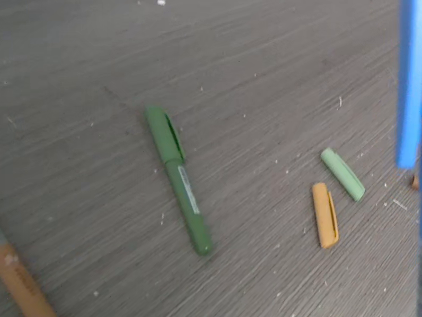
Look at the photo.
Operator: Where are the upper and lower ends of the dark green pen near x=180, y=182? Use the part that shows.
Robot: x=153, y=105 and x=206, y=254
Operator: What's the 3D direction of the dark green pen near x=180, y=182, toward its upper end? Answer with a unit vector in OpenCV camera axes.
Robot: x=-0.27, y=-0.79, z=0.56
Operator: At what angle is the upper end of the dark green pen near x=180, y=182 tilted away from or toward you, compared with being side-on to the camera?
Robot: 33° away
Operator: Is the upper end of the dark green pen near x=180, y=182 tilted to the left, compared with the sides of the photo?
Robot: yep
